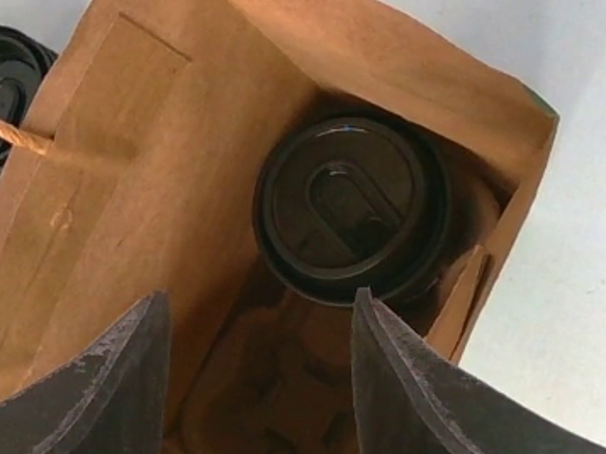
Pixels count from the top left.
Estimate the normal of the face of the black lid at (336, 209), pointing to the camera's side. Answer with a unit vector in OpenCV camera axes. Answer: (-0.22, 0.11, -0.97)
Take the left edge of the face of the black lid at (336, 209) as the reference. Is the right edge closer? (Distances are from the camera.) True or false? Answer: True
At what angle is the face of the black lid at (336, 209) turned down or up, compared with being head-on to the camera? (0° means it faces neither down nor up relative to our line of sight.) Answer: Down by 5°
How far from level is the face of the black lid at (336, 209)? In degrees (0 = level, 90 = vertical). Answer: 11°
